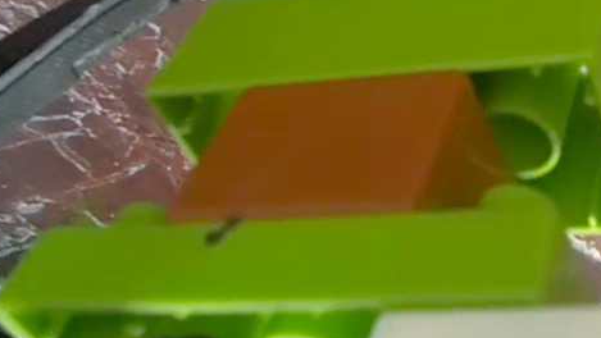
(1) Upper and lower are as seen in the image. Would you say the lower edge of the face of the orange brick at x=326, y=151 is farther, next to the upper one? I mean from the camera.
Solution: no
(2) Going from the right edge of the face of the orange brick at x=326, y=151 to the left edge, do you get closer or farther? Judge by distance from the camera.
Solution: farther
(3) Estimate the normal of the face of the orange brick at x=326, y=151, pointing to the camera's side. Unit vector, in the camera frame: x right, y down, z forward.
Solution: x=-0.40, y=-0.63, z=-0.67
